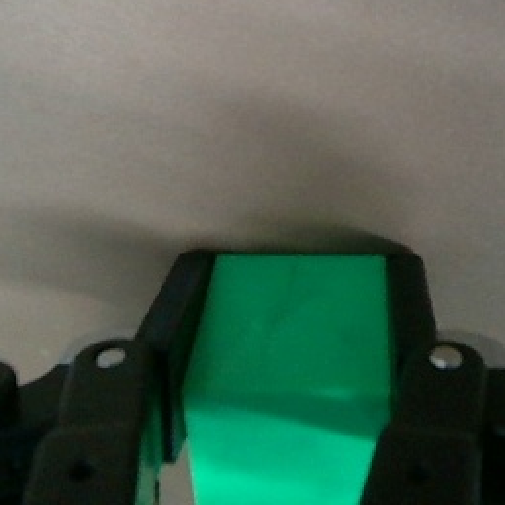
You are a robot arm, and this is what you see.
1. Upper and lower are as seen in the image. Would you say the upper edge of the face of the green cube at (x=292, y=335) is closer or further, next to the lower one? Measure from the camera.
Further
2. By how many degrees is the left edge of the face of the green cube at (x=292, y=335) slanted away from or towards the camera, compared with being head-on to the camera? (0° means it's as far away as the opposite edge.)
2° away
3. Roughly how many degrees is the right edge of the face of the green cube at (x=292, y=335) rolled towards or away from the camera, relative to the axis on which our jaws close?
2° away
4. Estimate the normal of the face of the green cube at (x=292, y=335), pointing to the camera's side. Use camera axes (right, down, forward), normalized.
[-0.05, -0.76, -0.65]
